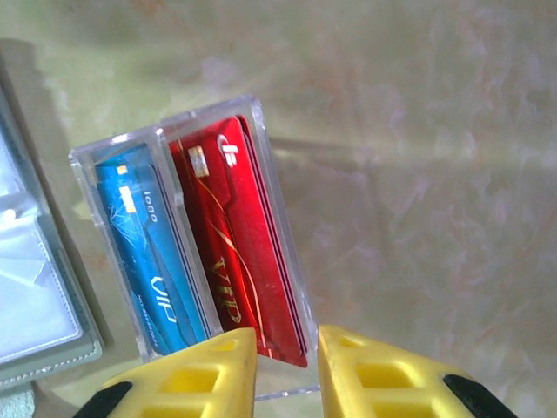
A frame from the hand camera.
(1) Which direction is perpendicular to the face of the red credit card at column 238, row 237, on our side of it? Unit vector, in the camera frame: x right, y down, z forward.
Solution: (-0.61, 0.29, -0.74)
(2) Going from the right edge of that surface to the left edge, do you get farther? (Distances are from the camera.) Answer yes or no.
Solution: yes
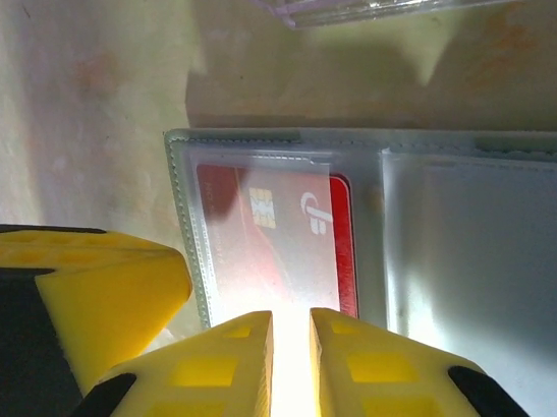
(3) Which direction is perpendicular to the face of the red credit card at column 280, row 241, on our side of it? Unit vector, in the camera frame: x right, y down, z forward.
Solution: (-0.71, 0.27, -0.65)
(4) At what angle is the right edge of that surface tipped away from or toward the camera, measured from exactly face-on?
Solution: 48° toward the camera
